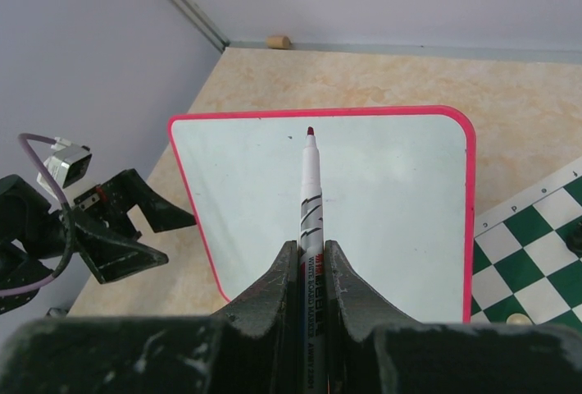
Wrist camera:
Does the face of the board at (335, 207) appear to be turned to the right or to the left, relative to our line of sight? Left.
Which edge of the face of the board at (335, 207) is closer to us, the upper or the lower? Upper.
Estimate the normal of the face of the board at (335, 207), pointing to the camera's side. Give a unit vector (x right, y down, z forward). (-0.59, 0.40, -0.70)
